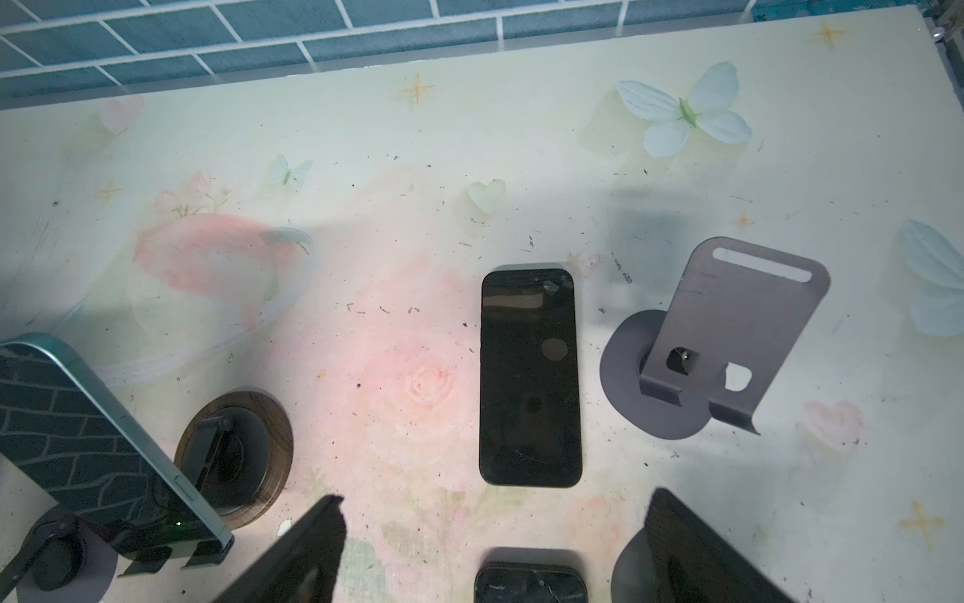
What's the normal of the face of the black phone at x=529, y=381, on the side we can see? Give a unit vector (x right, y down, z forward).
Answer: [-0.16, -0.28, -0.95]
